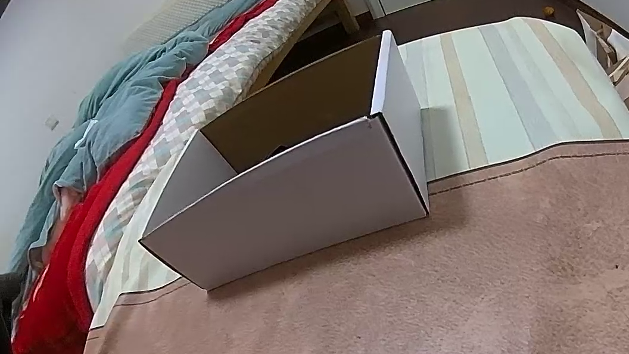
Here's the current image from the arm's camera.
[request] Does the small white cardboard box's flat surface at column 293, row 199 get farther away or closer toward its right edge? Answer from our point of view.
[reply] Closer.
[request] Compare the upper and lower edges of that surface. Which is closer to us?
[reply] Upper.
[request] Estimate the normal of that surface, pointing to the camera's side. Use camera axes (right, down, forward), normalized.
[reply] x=-0.12, y=0.66, z=-0.74
